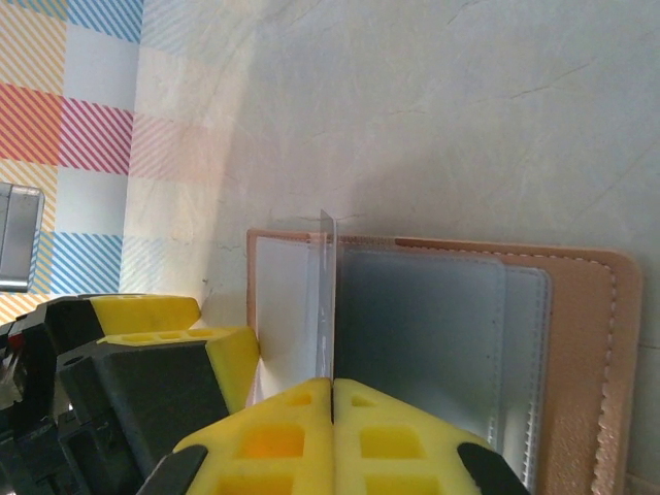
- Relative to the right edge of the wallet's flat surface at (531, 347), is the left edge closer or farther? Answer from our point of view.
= farther
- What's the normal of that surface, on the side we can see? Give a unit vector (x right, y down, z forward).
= [-0.76, -0.05, -0.65]
